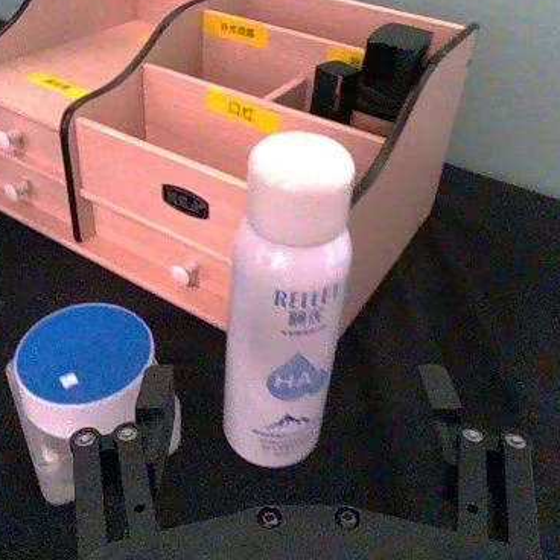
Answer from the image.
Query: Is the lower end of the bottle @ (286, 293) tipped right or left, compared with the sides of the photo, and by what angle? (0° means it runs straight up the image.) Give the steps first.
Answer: Ends: lower (263, 466); upper (307, 132)
Result: 7° left
